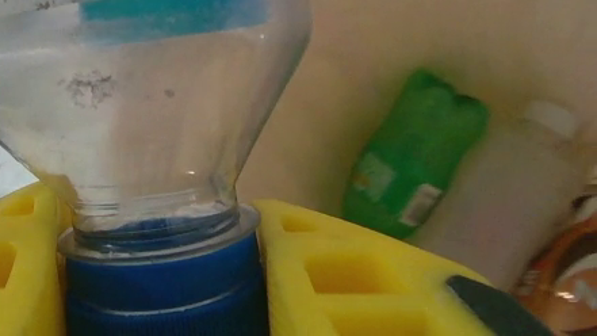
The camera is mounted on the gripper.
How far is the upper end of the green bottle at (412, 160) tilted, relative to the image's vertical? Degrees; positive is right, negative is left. 31
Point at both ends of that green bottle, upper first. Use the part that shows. (457, 86) and (367, 234)
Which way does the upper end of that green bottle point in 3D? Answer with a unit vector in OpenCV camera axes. x=0.55, y=-0.84, z=-0.02
